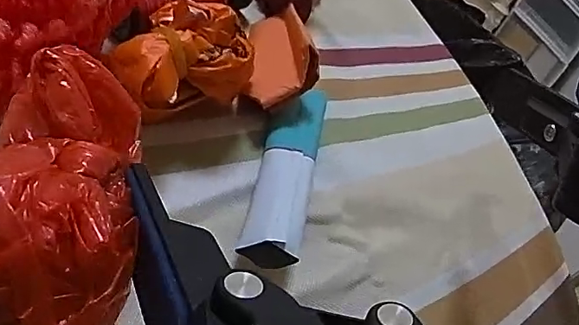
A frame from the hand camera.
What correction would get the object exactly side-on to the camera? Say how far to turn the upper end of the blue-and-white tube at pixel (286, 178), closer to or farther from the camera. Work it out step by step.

Ends: upper (302, 87); lower (264, 268)
Axis, lower to upper (right, down, forward): [0.12, -0.62, 0.77]
Result: turn it closer to the camera by 51 degrees

